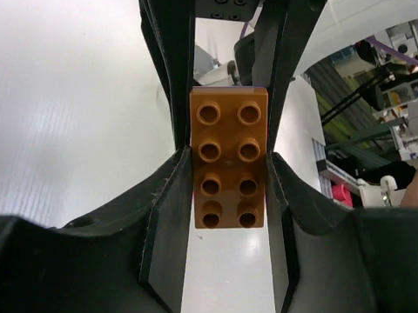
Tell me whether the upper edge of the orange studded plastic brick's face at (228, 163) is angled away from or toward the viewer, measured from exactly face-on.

toward

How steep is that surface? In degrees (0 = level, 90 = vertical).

67 deg

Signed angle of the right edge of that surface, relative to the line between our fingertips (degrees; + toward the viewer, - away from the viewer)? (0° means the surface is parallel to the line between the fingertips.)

-3

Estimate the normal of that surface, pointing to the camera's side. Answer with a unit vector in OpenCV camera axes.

(-0.04, 0.40, -0.92)

